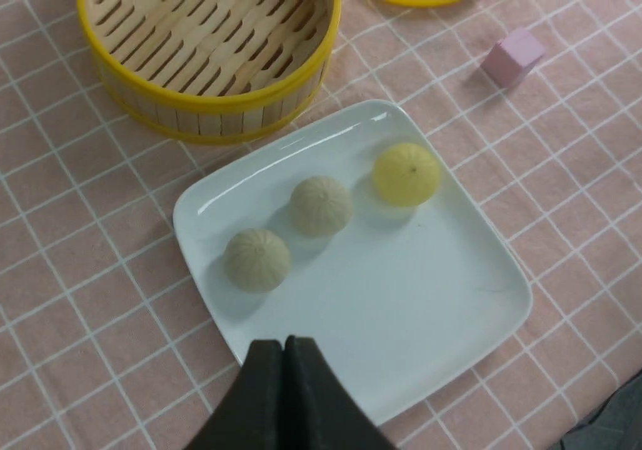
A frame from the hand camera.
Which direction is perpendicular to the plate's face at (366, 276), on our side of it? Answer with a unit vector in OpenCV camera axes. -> (0.17, -0.34, -0.92)
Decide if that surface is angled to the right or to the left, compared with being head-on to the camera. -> right
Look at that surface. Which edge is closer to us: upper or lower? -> lower
